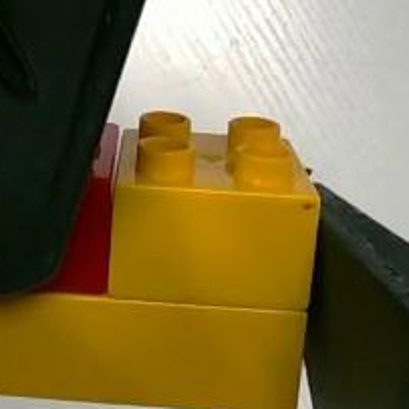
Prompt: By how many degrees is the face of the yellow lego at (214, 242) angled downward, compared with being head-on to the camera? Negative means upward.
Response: 22

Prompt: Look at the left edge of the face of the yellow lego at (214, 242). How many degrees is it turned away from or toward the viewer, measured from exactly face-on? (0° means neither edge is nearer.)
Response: 4 degrees toward

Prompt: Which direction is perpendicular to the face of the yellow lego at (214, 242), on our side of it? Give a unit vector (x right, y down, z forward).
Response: [0.05, 0.33, -0.94]

